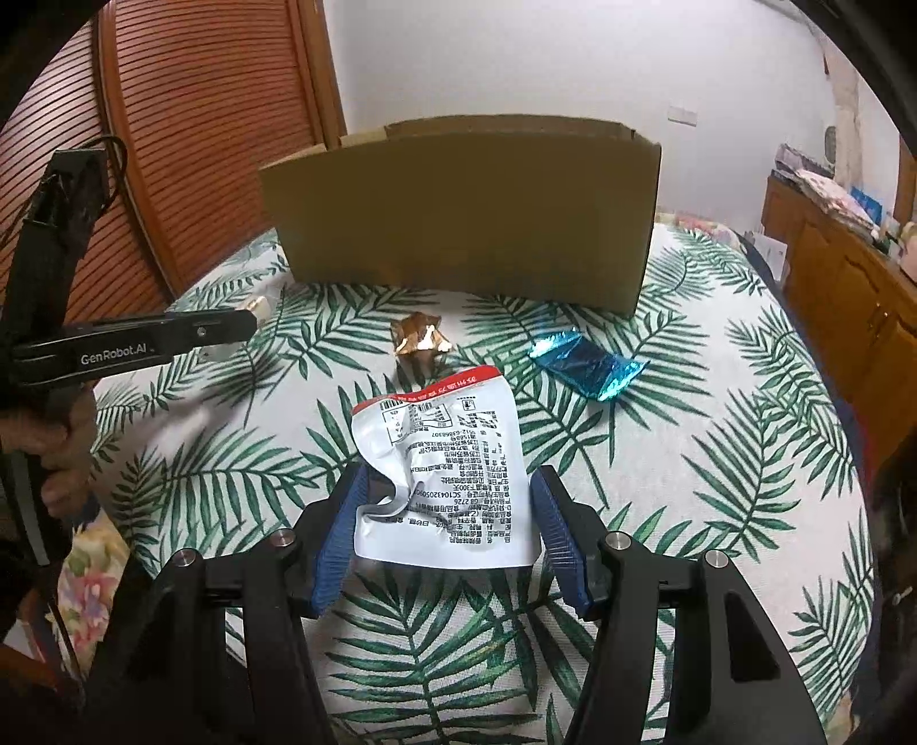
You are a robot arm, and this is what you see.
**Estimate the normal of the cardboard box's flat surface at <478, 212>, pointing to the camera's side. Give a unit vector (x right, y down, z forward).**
(-0.31, 0.72, -0.62)

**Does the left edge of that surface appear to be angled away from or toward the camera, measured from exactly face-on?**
Away.

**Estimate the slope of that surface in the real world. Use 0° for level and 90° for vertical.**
87°.

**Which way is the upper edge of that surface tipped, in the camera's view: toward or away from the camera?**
Toward.

